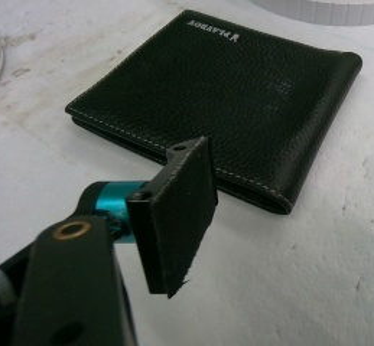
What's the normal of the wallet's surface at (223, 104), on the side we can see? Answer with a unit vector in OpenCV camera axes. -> (-0.23, -0.54, -0.81)
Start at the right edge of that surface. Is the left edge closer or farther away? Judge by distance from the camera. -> farther away
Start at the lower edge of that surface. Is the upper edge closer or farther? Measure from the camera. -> farther
